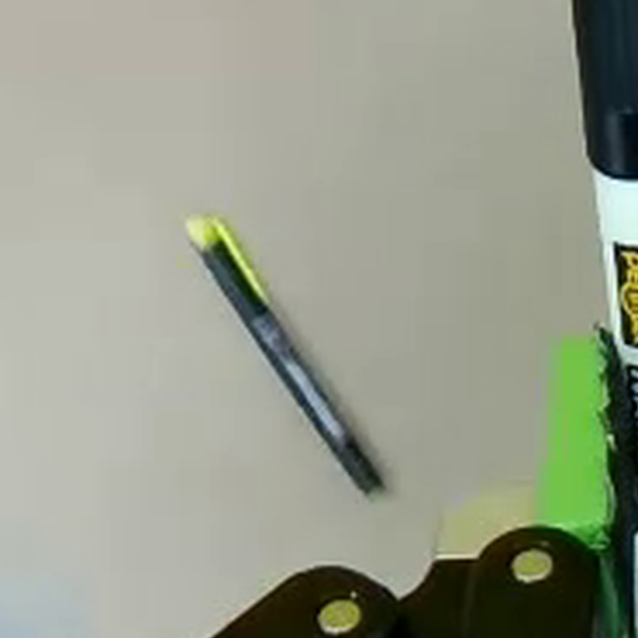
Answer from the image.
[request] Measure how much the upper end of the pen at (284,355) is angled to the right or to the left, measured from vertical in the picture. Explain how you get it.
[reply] Ends: upper (195,214); lower (377,493)
Result: To the left by 33°.
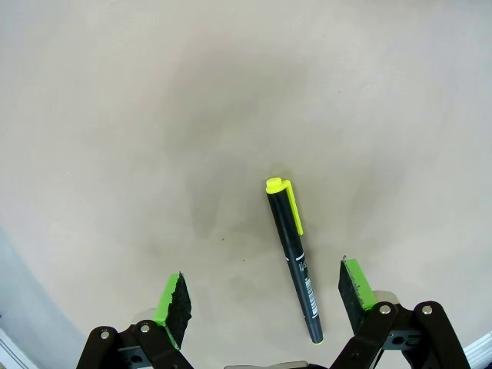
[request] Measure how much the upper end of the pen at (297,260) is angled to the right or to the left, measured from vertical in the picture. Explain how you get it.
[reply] Ends: upper (274,177); lower (317,343)
Result: To the left by 15°.
